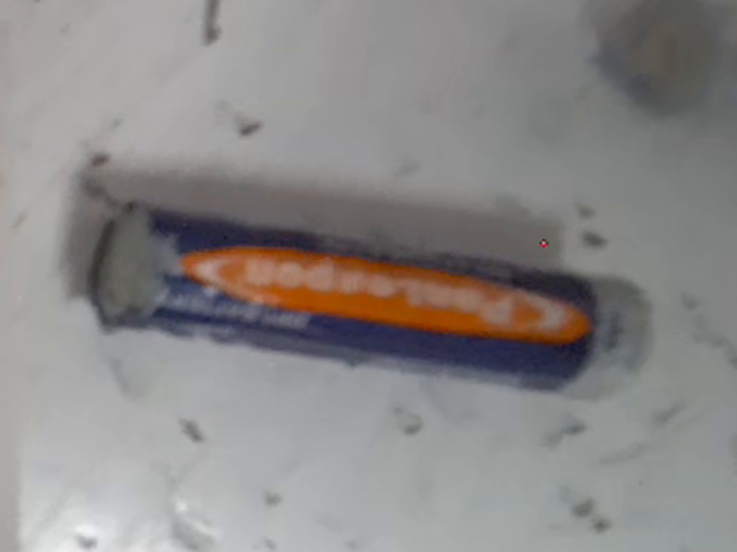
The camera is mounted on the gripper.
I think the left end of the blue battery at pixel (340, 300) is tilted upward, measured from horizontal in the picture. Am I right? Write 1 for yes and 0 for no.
1
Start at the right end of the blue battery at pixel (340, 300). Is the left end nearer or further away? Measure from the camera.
nearer
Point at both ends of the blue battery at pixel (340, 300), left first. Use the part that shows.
(93, 260) and (647, 348)
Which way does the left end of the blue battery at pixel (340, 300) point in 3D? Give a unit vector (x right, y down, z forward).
x=-0.86, y=-0.17, z=-0.48
